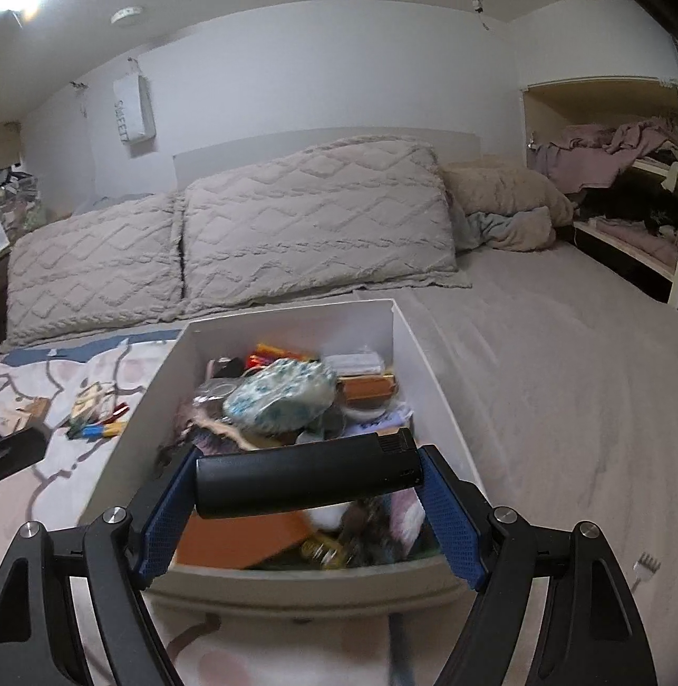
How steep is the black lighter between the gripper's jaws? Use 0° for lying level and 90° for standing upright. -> 3 degrees
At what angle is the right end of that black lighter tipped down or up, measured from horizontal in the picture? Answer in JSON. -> {"direction": "up", "degrees": 10}
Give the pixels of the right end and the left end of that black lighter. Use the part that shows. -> <424, 451> and <193, 493>
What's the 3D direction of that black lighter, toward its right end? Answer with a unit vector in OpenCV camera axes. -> (0.96, -0.13, 0.23)
